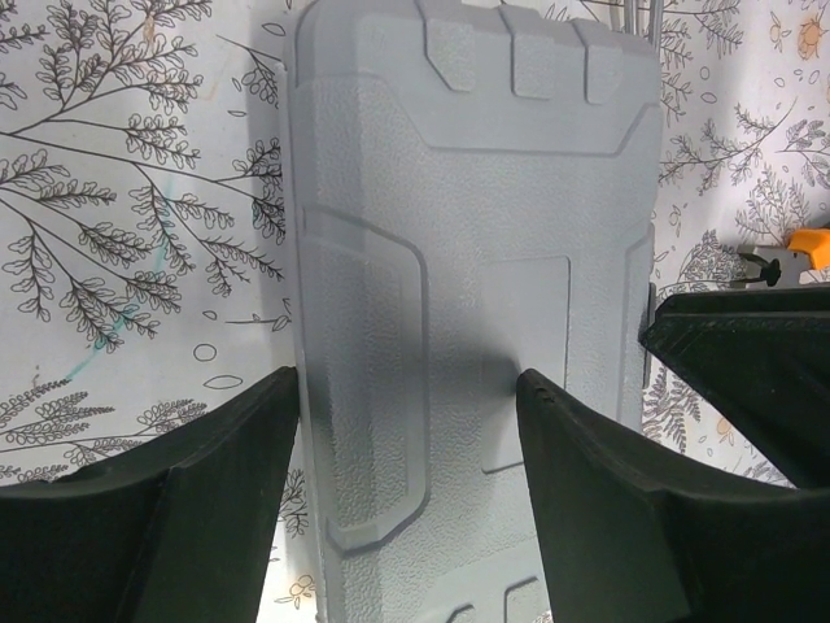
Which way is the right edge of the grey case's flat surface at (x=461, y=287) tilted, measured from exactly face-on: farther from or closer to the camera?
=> Farther from the camera
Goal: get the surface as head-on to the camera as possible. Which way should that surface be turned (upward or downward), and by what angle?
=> Turn it upward by 7 deg
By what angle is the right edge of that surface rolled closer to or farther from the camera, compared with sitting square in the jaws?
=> Farther from the camera by 26 deg
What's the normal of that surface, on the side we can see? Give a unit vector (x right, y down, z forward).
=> [0.43, 0.15, -0.89]
